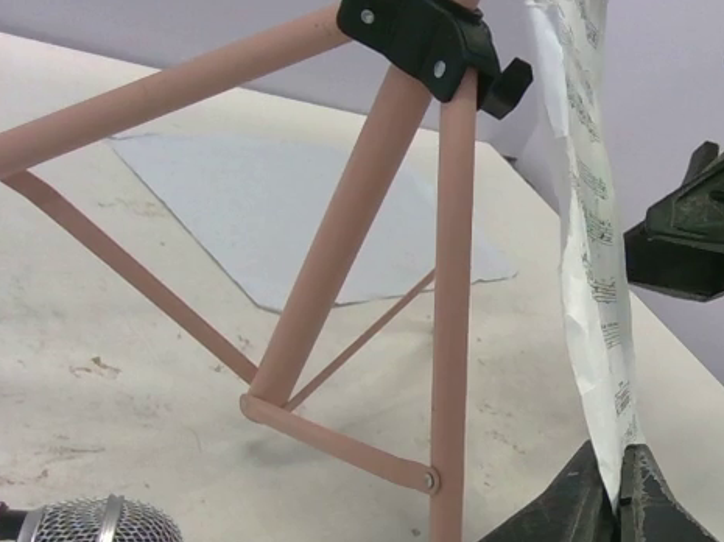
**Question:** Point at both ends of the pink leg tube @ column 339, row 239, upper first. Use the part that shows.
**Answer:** column 413, row 77 and column 266, row 402

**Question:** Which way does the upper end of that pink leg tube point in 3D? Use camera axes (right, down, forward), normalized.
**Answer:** x=0.37, y=-0.77, z=-0.53

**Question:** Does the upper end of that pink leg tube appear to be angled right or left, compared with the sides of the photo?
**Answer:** Right.

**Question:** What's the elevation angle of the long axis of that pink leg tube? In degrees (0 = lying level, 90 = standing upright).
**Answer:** 90 deg.

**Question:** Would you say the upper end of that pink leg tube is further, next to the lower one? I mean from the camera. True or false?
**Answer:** False.

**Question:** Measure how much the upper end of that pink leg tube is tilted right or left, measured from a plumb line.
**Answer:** 0 deg.

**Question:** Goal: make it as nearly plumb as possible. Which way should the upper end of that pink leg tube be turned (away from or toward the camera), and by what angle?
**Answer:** 0 deg.

